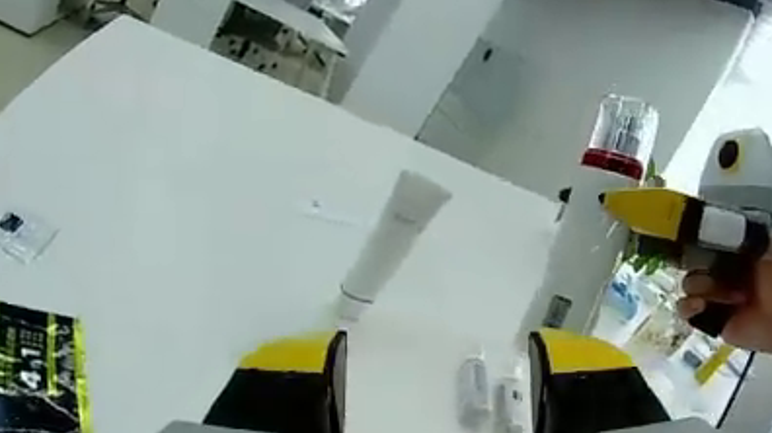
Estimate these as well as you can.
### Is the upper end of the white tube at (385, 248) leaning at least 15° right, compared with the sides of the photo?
yes

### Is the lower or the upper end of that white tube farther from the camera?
the lower end

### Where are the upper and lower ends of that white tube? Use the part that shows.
(428, 178) and (342, 318)

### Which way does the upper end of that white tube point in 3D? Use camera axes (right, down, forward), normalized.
[0.48, -0.80, -0.36]

